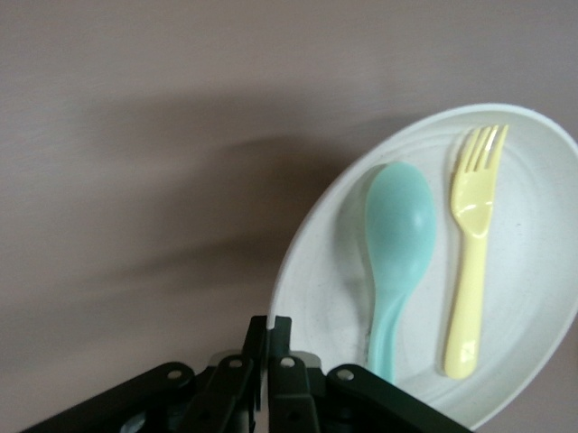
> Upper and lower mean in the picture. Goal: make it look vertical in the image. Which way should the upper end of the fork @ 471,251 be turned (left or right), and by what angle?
Turn it 3° left
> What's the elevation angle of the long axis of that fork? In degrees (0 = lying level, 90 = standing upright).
2°
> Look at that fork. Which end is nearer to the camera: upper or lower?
The upper end
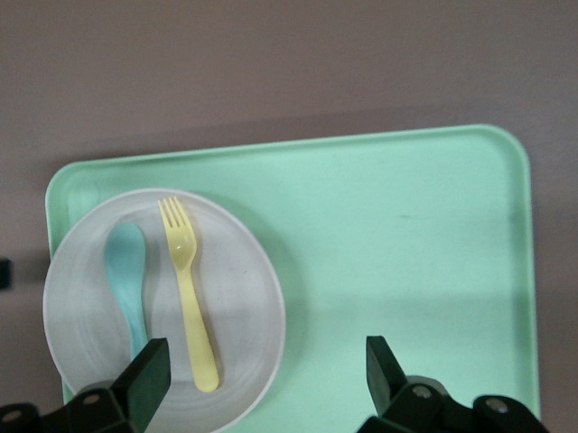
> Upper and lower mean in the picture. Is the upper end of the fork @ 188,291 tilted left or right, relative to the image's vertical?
Left
